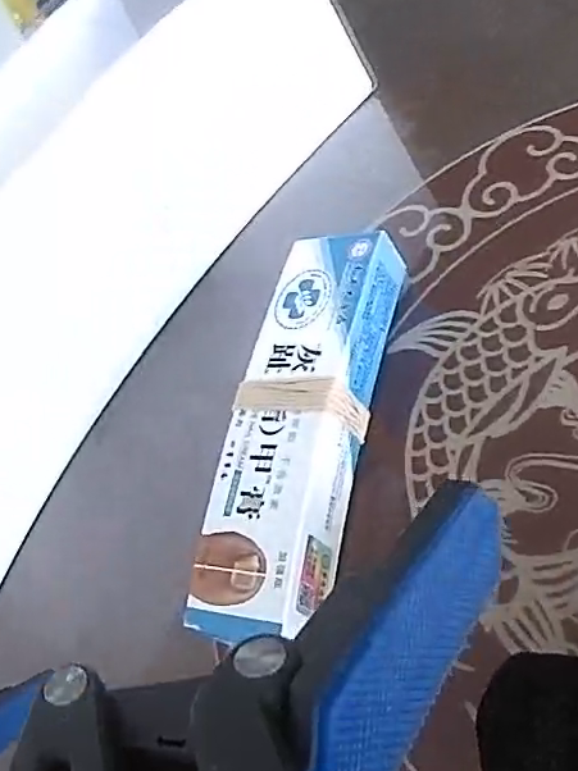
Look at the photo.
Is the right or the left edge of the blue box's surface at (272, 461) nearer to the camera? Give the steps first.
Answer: Normal (right, down, forward): [-0.54, -0.52, -0.66]
Result: The right edge
